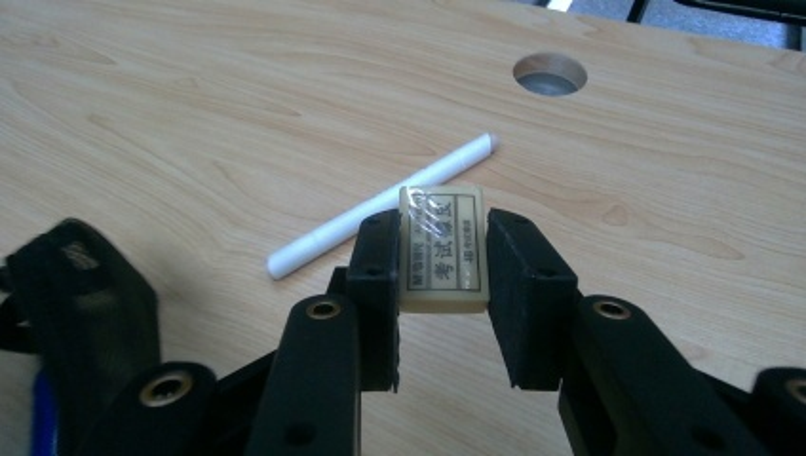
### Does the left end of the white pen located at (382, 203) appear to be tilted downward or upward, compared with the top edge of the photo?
Downward

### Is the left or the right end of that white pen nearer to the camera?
The left end

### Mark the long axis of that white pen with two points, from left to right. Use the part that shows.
(267, 269) and (496, 138)

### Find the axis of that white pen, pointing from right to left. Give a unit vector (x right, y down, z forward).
[-0.82, 0.50, -0.29]

